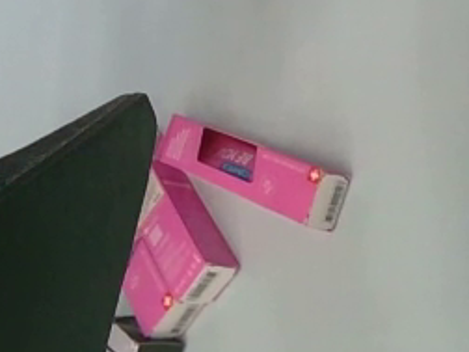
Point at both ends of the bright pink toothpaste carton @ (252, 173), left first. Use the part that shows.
(162, 137) and (341, 208)
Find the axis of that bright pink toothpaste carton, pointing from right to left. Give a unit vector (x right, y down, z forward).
[-0.62, -0.26, 0.74]
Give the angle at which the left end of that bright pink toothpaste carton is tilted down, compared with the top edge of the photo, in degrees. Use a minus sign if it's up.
-22
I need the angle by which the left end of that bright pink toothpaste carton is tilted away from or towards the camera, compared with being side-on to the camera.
Away by 47°
